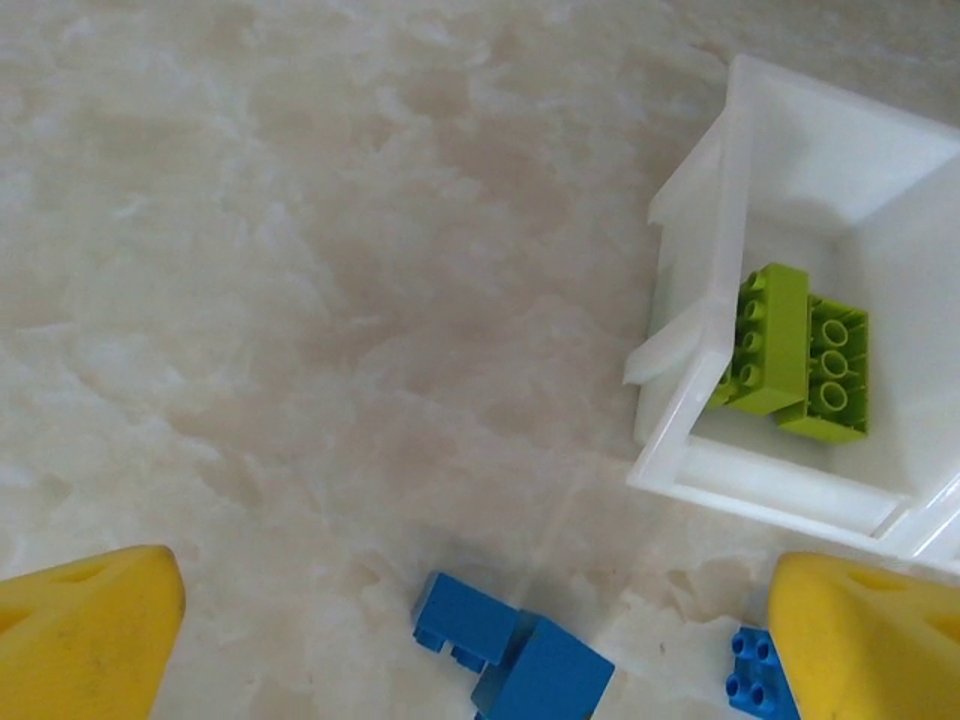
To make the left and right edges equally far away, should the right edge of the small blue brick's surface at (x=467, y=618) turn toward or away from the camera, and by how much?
turn it 8° toward the camera
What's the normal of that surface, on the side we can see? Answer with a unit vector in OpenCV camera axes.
x=0.16, y=-0.33, z=-0.93
